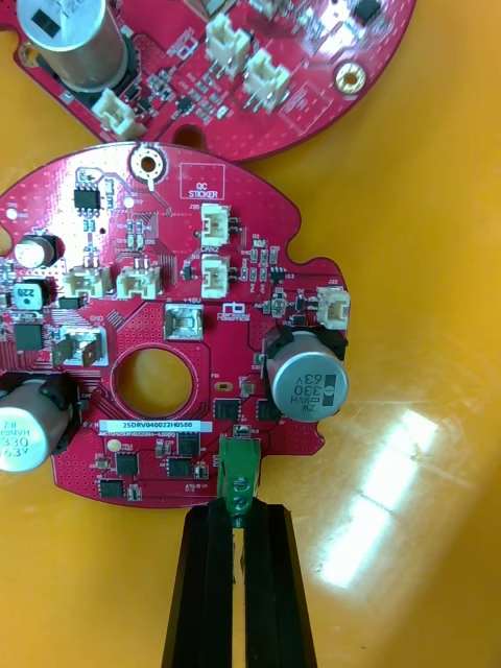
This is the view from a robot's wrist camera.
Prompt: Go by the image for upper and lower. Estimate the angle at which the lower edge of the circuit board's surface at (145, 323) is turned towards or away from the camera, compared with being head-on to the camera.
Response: 16 degrees away.

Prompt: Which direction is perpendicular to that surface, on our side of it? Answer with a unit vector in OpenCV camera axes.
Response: (0.09, 0.31, -0.95)

